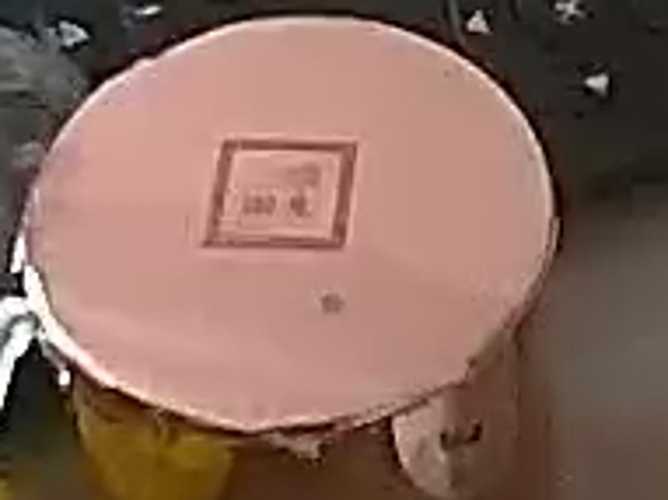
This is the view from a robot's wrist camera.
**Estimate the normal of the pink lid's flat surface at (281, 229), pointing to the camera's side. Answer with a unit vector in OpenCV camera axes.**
[-0.11, -0.59, -0.80]

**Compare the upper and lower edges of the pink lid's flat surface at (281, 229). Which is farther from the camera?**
Upper.

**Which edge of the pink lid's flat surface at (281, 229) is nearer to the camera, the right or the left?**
Right.

